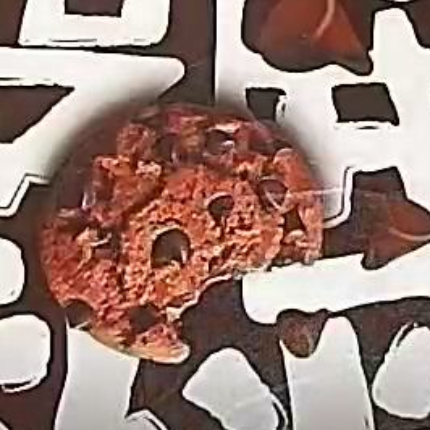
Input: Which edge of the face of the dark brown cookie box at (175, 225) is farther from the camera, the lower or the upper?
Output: Upper.
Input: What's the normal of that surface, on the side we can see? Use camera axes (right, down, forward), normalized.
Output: (0.02, -0.42, -0.91)
